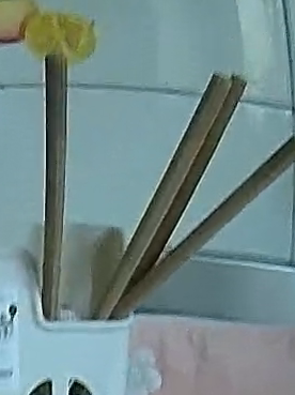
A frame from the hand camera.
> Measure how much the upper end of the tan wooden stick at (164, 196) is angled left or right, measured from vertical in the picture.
Right by 27°.
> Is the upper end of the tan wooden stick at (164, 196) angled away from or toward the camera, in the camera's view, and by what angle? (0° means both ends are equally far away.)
Toward by 21°.
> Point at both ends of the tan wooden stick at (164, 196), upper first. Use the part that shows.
(224, 74) and (99, 319)
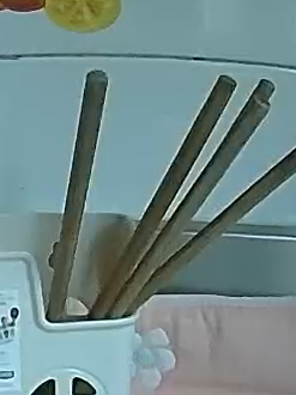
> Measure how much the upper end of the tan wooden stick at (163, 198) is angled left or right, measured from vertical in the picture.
Right by 29°.
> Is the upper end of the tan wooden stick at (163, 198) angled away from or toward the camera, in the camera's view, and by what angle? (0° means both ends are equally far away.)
Toward by 25°.
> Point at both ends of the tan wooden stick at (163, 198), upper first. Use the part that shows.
(231, 77) and (93, 319)
